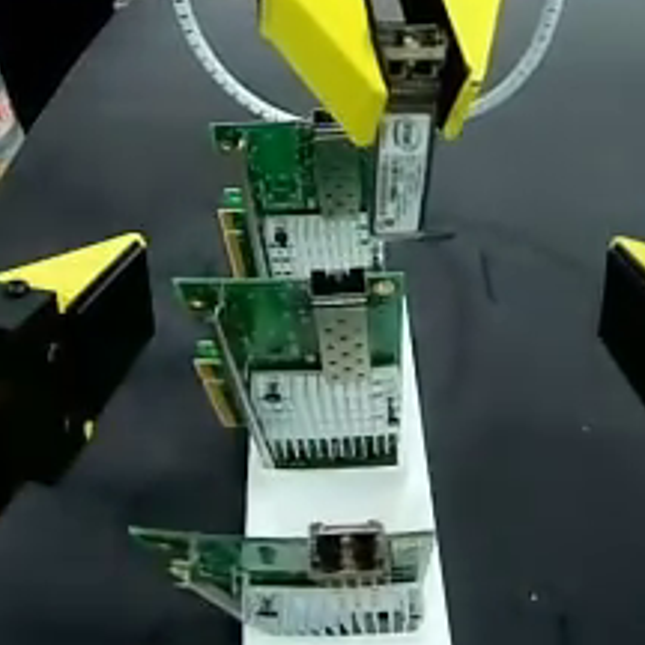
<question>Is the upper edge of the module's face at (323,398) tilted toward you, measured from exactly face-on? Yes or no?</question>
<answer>yes</answer>
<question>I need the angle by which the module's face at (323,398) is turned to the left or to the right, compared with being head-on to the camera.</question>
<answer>to the right by 2°</answer>
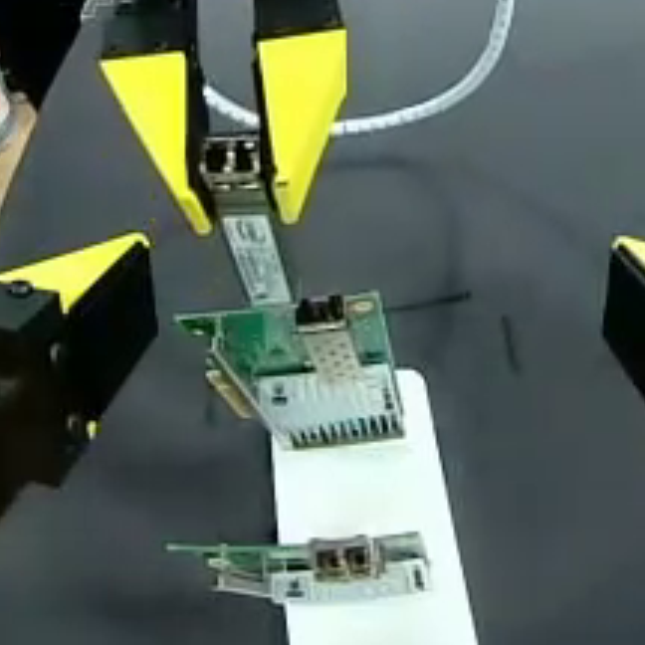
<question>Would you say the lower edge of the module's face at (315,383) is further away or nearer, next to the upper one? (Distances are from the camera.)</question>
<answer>further away</answer>
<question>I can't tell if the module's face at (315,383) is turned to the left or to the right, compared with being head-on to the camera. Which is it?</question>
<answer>to the right</answer>
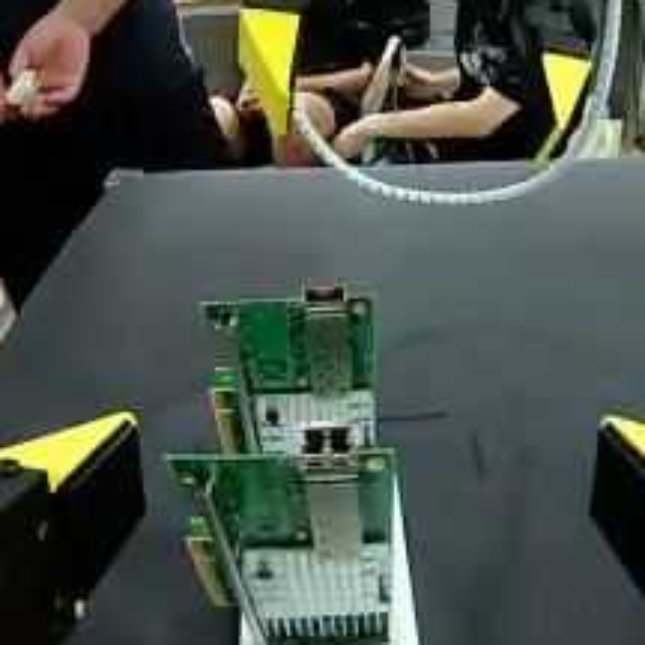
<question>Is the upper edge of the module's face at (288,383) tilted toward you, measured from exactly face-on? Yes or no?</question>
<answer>yes</answer>
